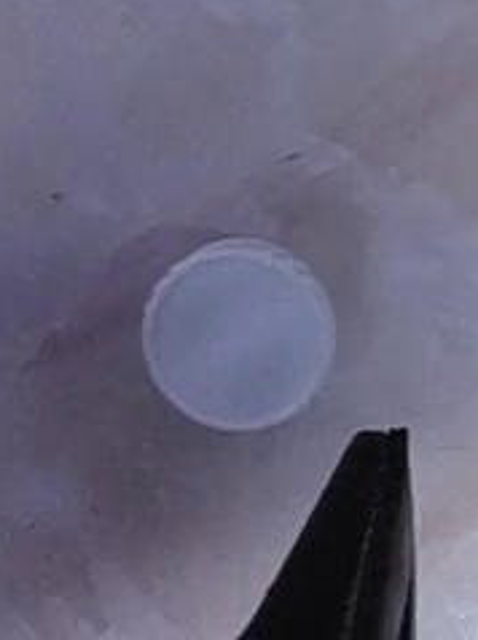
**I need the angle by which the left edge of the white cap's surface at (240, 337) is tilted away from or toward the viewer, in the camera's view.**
Away from the viewer by 9 deg

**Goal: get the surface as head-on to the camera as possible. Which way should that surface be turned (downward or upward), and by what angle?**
Turn it upward by 10 deg

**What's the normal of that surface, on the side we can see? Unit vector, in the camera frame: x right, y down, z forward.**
x=-0.15, y=0.16, z=-0.98

